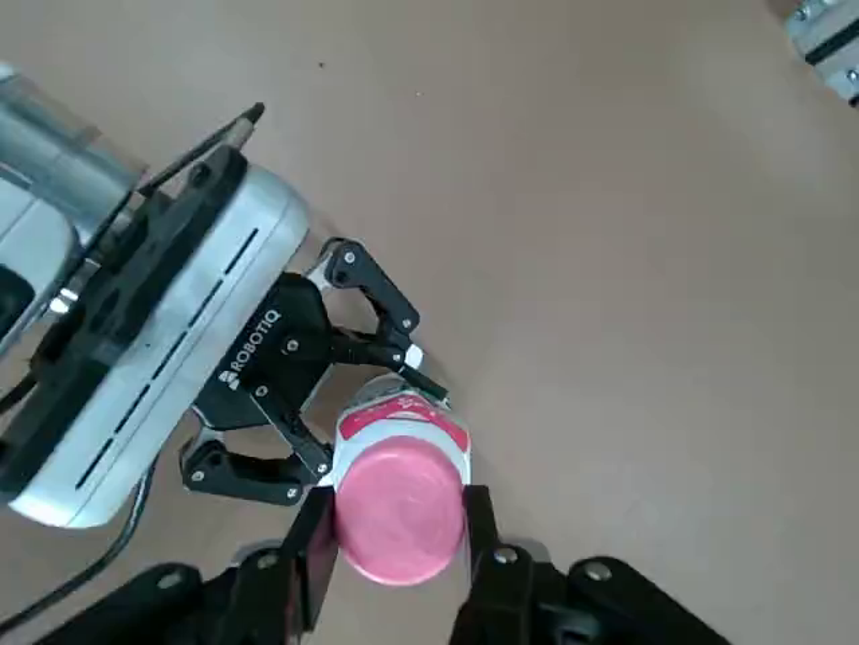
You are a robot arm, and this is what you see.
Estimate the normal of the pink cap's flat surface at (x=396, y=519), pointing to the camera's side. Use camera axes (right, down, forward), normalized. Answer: (-0.01, -0.13, -0.99)
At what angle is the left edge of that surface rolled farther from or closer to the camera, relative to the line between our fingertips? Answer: 0 degrees
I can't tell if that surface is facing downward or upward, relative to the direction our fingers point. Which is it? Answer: Up
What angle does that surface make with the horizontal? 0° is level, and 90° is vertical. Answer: 7 degrees
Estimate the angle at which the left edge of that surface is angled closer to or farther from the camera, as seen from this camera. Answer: Farther by 4 degrees
